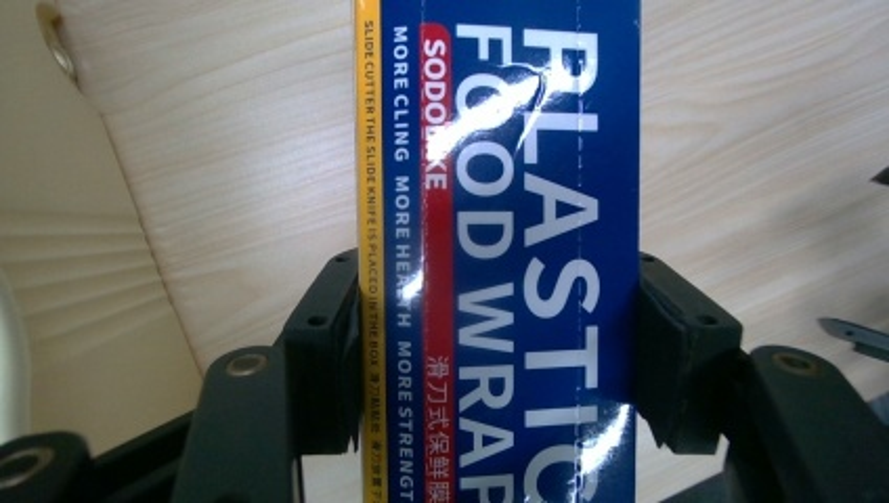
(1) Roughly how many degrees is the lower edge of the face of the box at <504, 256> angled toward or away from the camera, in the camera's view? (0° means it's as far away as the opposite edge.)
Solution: 3° away
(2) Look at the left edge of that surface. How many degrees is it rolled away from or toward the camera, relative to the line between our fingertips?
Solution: 6° toward
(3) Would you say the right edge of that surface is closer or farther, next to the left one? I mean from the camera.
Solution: farther
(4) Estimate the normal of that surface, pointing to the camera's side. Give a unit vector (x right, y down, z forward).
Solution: x=0.10, y=0.04, z=-0.99
